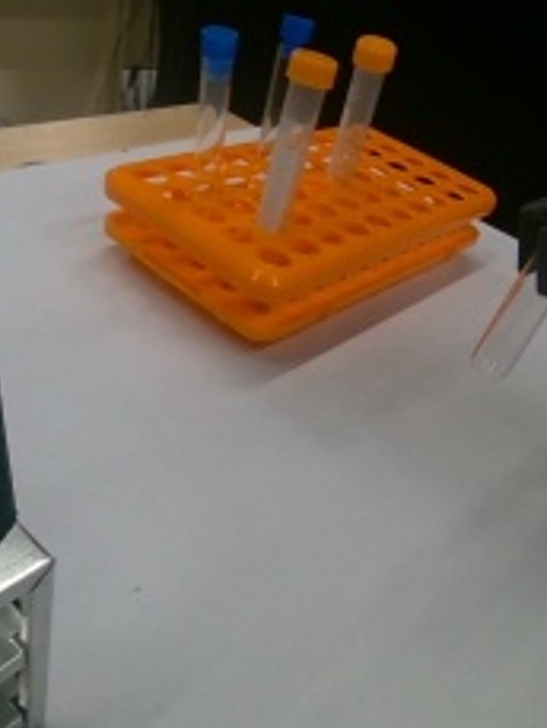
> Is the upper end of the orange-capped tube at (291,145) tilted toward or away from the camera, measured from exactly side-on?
toward
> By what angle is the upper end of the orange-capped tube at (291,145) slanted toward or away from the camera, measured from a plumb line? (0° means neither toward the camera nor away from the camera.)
away by 3°
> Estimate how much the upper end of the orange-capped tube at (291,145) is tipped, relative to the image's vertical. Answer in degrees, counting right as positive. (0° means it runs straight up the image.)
15
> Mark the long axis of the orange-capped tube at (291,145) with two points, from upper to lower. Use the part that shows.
(316,52) and (268,231)
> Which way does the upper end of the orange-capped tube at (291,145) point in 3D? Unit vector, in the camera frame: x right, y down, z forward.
[0.25, -0.81, -0.53]
